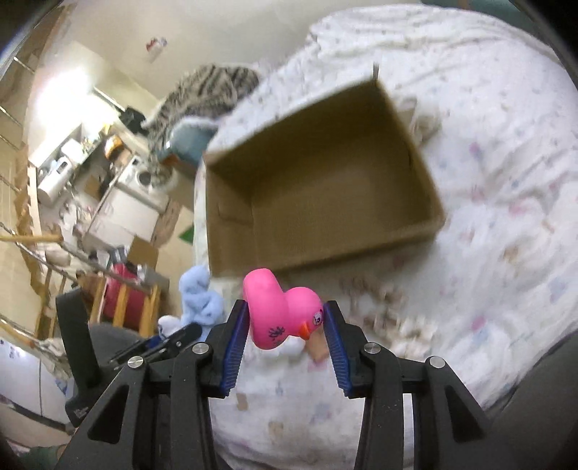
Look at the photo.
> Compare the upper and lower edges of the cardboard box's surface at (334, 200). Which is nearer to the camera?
lower
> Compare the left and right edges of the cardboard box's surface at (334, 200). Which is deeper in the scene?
left
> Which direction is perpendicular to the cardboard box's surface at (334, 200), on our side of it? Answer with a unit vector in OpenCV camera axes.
[-0.54, -0.19, -0.82]
